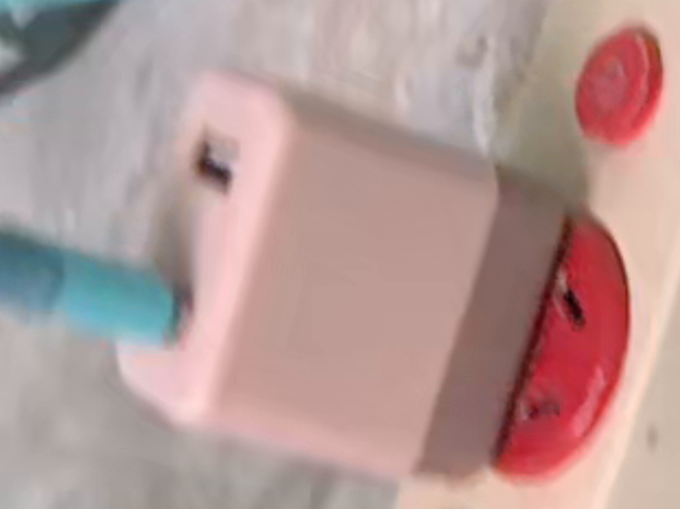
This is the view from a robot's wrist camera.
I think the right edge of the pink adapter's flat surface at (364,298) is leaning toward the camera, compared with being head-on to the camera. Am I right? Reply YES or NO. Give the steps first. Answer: Normal (right, down, forward): x=0.40, y=0.25, z=-0.88
Result: NO
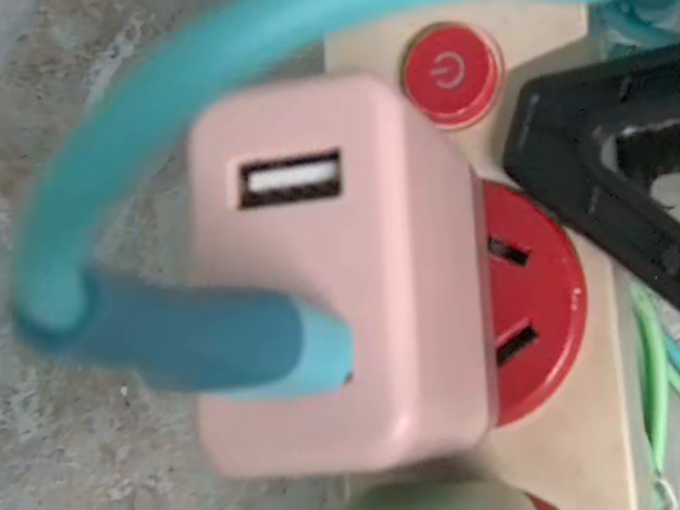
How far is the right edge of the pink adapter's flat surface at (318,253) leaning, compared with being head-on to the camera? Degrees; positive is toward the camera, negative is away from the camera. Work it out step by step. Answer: Normal (right, down, forward): x=-0.26, y=-0.11, z=-0.96
Result: 16
